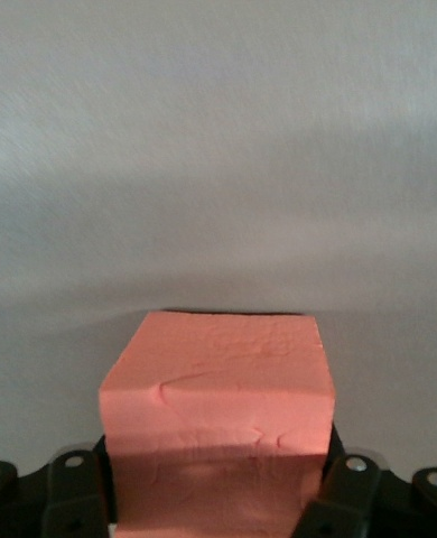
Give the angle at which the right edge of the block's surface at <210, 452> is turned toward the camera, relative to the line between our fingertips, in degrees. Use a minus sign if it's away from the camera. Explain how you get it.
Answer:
Normal (right, down, forward): (-0.07, 0.26, -0.96)
Line between the fingertips: (1.00, -0.02, -0.09)
Result: 0
